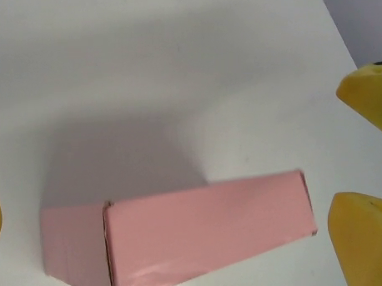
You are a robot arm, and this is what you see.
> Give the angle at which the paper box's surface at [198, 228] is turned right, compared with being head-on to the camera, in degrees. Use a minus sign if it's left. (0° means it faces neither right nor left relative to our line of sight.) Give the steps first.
Normal (right, down, forward): (0.61, -0.17, -0.77)
Result: 39
